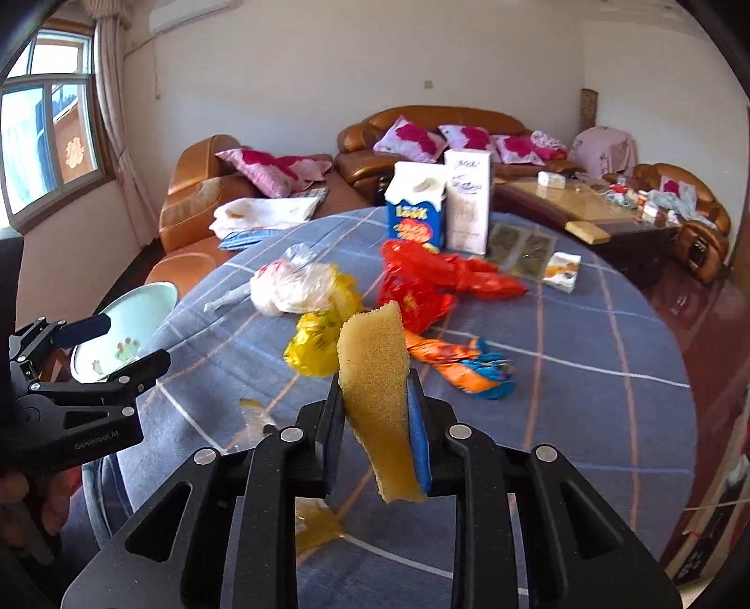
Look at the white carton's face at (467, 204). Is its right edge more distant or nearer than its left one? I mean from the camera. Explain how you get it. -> Normal (right, down, forward): (-0.51, 0.52, -0.69)
Result: Nearer
